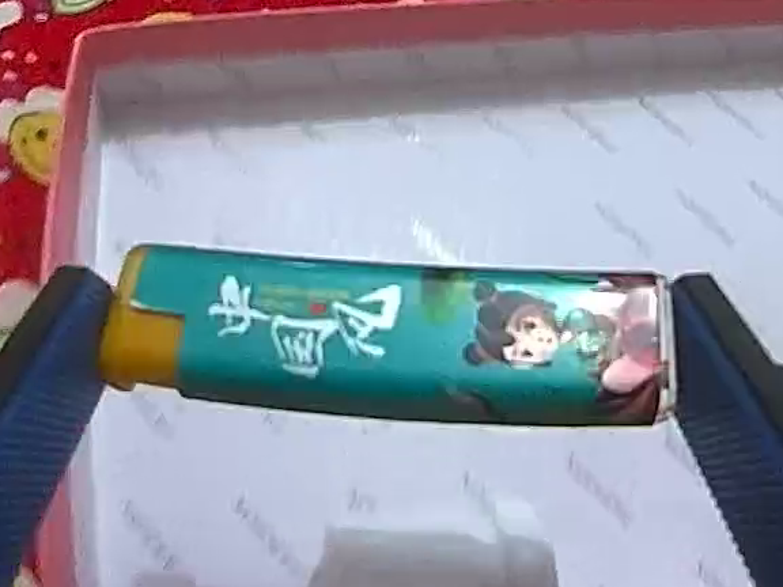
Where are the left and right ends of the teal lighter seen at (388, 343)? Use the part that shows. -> (105, 306) and (673, 357)
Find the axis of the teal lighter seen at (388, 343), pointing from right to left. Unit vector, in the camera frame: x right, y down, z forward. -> (-0.99, -0.09, 0.08)
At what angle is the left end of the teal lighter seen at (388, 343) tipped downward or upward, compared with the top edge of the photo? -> 5° up.
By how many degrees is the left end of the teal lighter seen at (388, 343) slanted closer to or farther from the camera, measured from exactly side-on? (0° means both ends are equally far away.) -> 5° farther.
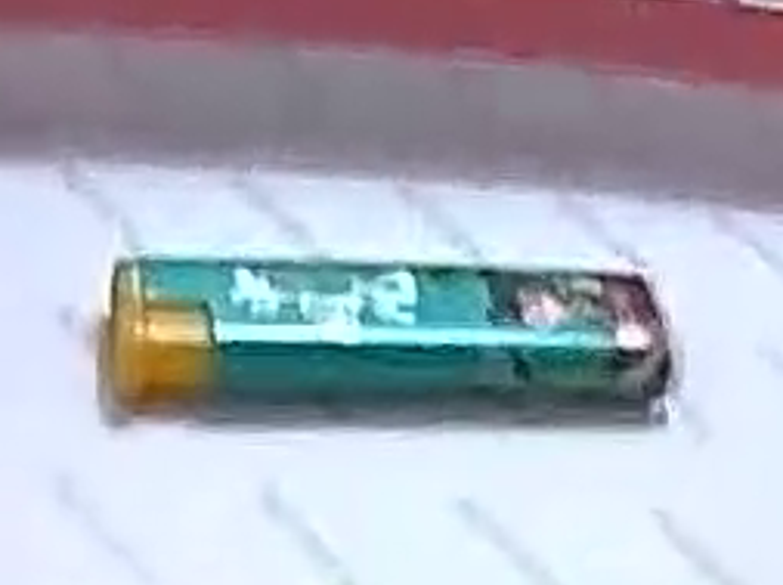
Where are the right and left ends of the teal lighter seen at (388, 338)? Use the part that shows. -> (673, 347) and (103, 335)
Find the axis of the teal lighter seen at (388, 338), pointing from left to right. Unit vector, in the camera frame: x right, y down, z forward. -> (0.97, 0.02, 0.23)
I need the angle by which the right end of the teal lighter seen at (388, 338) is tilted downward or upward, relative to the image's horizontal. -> 1° down.
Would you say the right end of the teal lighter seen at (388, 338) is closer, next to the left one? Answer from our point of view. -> No.
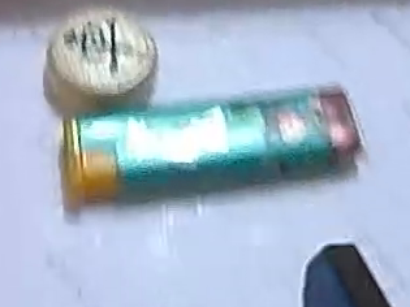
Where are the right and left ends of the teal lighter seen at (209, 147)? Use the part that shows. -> (358, 128) and (59, 164)
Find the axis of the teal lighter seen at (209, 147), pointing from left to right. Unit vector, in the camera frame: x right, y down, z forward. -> (0.97, -0.11, 0.20)
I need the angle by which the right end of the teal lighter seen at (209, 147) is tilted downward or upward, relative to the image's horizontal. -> 7° up.
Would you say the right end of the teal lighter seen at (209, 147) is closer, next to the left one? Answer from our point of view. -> No.
